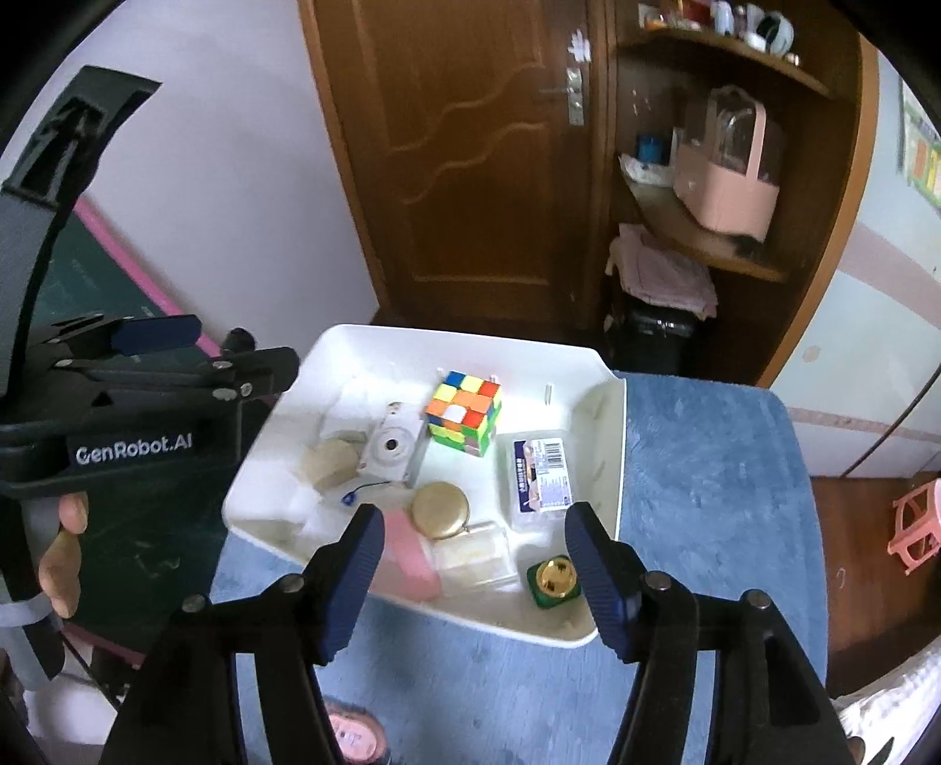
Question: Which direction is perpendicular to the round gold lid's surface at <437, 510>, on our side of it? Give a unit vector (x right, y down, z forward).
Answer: [-0.14, -0.64, -0.75]

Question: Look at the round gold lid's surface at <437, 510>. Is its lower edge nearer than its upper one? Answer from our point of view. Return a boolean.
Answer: True

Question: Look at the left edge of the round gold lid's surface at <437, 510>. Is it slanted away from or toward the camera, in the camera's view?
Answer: Away

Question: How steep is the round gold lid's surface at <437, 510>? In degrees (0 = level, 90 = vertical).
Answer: 2°

